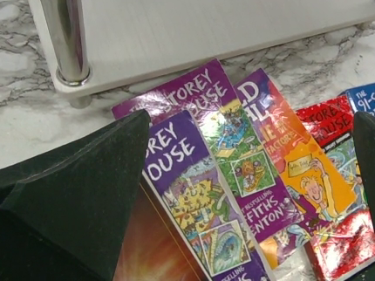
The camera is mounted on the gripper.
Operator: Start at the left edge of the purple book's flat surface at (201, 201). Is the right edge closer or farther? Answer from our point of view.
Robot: closer
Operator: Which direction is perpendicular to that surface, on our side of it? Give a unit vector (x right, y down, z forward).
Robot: (-0.21, -0.08, -0.97)
